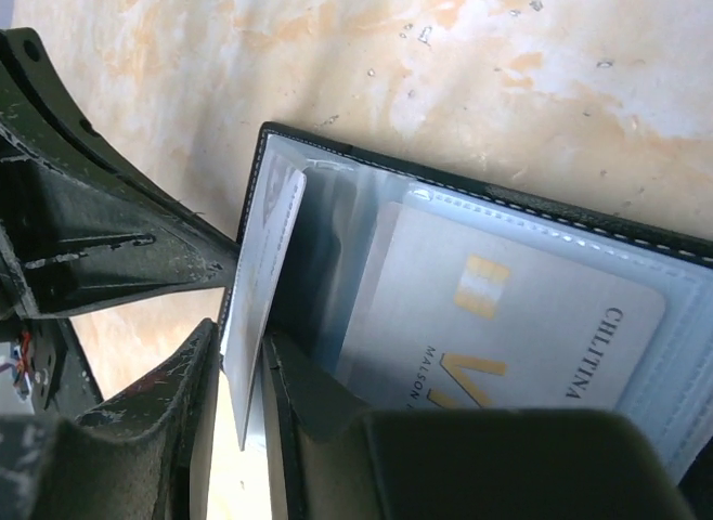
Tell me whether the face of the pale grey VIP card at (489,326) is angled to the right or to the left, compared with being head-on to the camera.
To the left
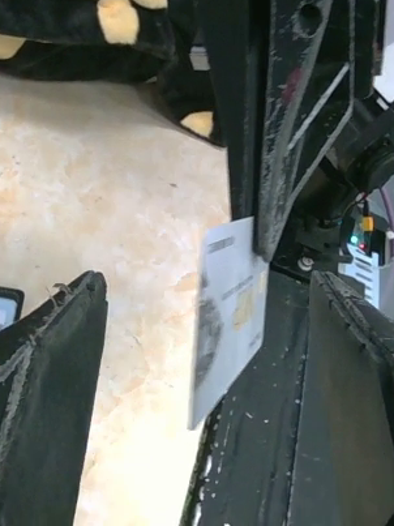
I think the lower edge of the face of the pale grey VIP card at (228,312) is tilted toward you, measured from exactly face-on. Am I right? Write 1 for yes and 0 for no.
0
